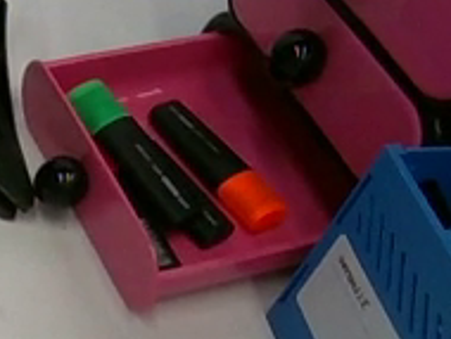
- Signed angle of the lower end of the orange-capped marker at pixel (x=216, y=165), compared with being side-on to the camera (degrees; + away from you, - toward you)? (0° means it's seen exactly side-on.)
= -22
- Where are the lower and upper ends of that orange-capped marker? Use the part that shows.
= (x=276, y=225) and (x=157, y=105)
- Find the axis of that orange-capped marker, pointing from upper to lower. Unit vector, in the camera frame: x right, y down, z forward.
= (0.64, 0.67, -0.36)
